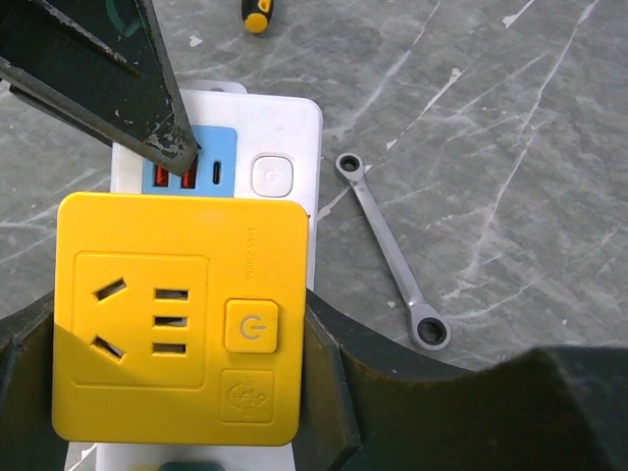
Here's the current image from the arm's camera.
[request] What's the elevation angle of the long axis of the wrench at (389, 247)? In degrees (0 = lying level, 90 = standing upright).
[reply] 0°.
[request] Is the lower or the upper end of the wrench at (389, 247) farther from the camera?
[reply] Upper.
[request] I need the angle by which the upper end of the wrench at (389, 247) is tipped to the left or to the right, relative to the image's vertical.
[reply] Left by 25°.
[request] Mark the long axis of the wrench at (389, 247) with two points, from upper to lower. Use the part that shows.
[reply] (344, 153) and (437, 349)
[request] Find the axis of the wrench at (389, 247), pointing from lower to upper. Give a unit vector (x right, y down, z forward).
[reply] [-0.35, -0.88, 0.32]
